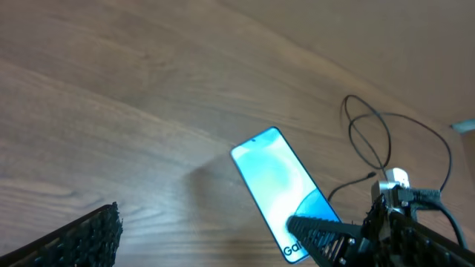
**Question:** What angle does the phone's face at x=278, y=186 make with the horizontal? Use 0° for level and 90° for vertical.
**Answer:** 37°.

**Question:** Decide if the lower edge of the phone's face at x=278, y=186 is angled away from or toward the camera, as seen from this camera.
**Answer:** Toward the camera.

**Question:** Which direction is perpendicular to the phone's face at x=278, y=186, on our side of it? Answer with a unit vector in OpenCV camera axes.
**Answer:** x=-0.22, y=-0.43, z=-0.88

